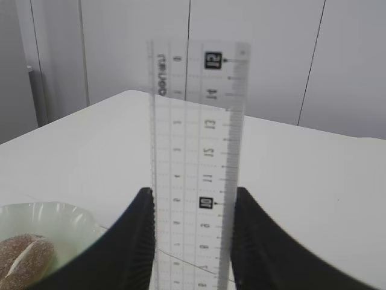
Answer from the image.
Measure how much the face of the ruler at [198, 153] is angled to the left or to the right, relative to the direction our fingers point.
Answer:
7° left
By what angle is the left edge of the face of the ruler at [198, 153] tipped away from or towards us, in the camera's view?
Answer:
5° away
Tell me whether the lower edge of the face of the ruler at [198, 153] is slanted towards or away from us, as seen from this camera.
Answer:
away
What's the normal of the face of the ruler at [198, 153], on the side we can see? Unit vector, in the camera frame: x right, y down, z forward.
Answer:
[-0.10, 0.42, -0.90]
